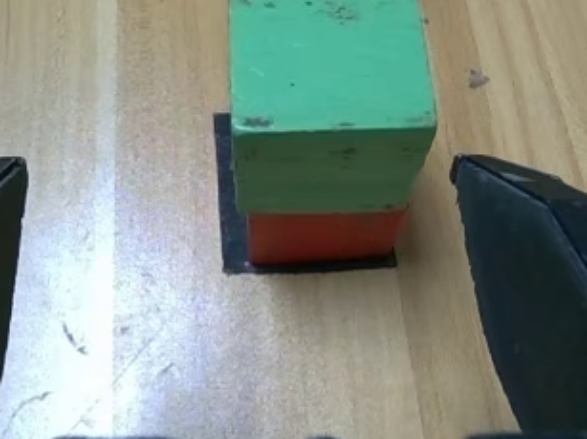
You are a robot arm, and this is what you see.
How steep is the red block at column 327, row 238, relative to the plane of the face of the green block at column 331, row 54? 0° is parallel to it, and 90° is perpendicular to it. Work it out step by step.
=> Ends: left column 248, row 243; right column 408, row 233
Axis, right to left (right, down, forward): x=-0.99, y=0.07, z=-0.07
Other normal: x=0.06, y=-0.40, z=-0.91
Result: 1 deg
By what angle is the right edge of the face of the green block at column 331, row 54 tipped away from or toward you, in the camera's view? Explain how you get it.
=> Normal (right, down, forward): x=0.06, y=-0.40, z=-0.91
Result: 7 deg away from me
